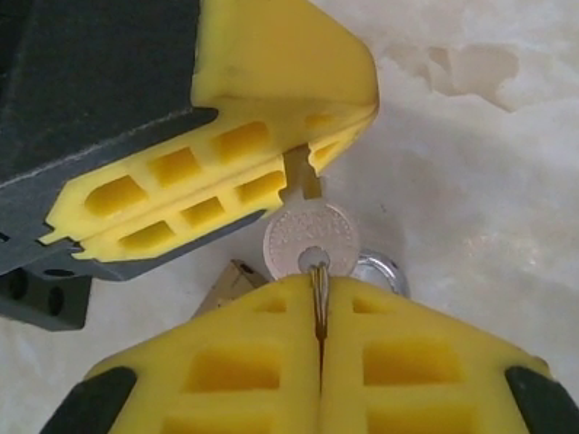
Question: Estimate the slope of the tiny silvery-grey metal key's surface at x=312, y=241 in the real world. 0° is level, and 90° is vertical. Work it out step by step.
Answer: Normal (right, down, forward): [-0.11, -0.13, -0.99]
Up: [-0.43, -0.07, -0.90]
Result: 20 degrees

